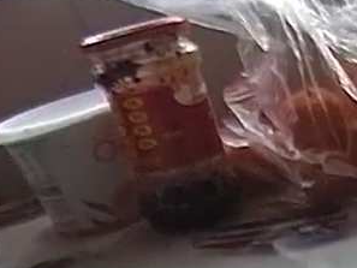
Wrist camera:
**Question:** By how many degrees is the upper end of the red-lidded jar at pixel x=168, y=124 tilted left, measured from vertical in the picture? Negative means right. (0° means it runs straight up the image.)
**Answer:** 16

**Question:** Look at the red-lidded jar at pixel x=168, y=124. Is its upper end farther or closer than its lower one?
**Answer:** closer

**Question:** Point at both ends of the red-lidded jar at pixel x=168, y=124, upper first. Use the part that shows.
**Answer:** x=137, y=23 and x=195, y=229

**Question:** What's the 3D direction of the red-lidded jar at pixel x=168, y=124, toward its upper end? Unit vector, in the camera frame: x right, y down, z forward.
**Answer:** [-0.22, -0.96, -0.19]

